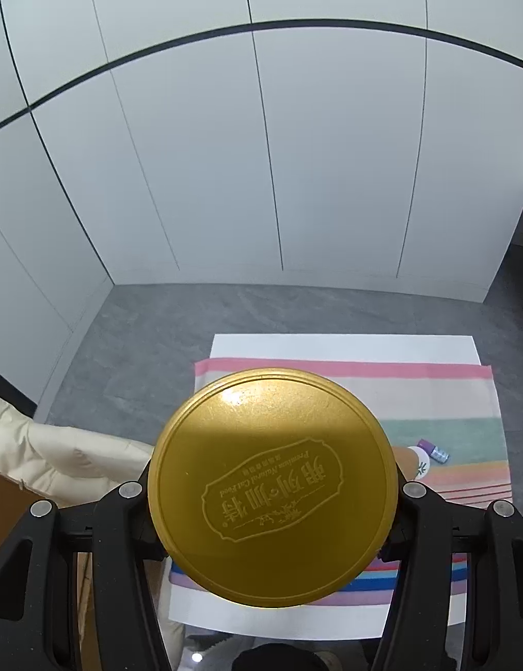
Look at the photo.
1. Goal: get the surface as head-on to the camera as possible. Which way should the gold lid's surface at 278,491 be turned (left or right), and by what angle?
0 degrees
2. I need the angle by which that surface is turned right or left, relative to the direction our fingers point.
left by 3 degrees
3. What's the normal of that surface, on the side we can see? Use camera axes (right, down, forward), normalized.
[-0.05, -0.34, -0.94]
